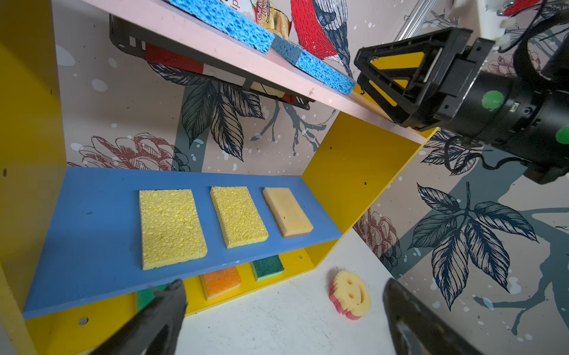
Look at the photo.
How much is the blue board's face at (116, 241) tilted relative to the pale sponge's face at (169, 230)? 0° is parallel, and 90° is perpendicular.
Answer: 0°
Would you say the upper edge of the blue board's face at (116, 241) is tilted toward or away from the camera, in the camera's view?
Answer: away from the camera
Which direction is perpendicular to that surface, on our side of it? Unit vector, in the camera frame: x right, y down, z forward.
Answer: [0.42, -0.76, -0.49]
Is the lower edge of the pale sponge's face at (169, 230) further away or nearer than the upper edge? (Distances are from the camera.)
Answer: nearer
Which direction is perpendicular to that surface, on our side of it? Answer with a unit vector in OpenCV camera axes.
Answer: [0.43, -0.76, -0.49]
